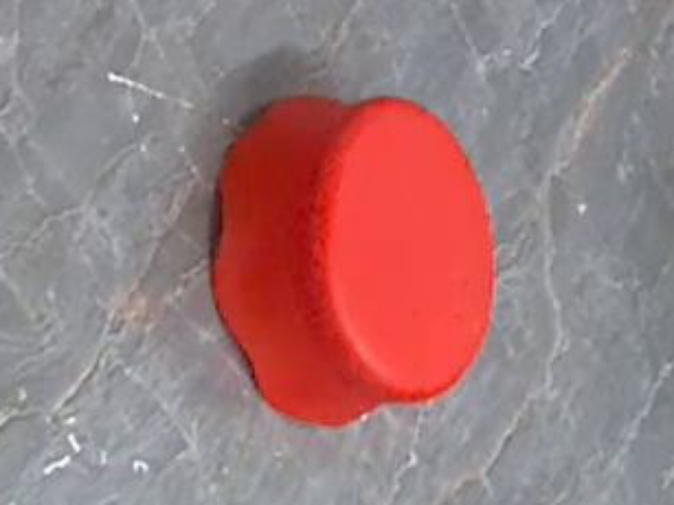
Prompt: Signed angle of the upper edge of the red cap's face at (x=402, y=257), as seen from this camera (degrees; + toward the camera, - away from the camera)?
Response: -8

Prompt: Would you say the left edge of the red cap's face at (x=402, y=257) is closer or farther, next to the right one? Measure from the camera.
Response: closer

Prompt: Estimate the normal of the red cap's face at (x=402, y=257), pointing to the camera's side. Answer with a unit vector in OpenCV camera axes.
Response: (0.75, -0.09, -0.66)

